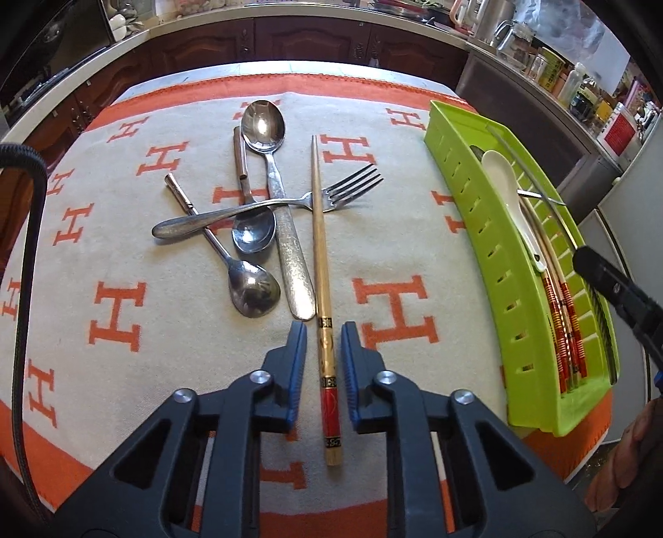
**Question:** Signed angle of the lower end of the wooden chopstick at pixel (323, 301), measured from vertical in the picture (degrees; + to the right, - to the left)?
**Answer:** 3

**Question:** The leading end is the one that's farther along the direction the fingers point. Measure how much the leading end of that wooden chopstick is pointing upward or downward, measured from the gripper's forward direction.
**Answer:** 45° upward.

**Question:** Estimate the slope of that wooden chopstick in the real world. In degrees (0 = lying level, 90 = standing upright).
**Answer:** 1°.

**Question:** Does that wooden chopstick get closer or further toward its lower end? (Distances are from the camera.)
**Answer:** Closer.

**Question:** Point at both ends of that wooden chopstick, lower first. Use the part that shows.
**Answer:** (333, 465) and (314, 135)

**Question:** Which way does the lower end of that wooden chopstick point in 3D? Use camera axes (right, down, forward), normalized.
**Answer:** [0.07, 0.89, -0.45]

